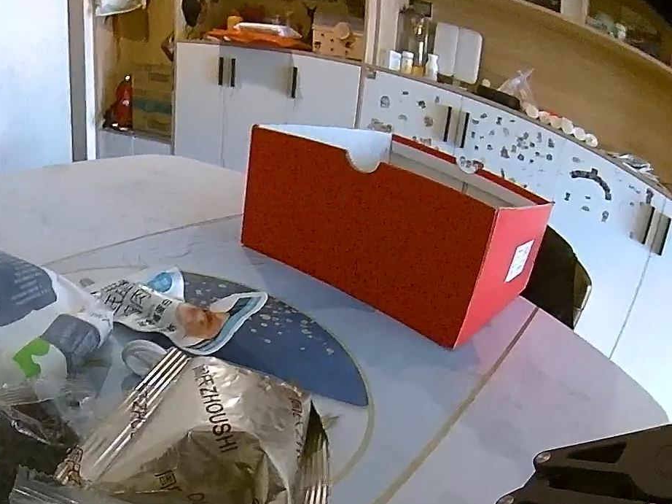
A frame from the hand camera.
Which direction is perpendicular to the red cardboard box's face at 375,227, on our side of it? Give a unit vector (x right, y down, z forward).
(-0.50, 0.15, -0.85)
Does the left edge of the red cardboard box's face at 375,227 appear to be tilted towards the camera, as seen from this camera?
No.
